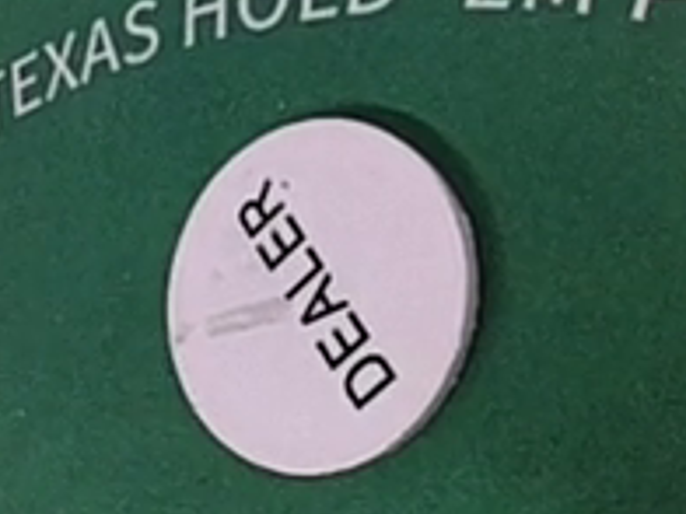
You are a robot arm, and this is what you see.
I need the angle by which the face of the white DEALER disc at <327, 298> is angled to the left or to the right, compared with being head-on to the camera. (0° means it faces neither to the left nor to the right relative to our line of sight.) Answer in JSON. {"direction": "left", "degrees": 33}
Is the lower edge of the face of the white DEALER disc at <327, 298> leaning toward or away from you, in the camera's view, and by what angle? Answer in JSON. {"direction": "toward", "degrees": 8}
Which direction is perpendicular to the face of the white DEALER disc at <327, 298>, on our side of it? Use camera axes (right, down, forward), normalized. (-0.52, -0.15, -0.84)
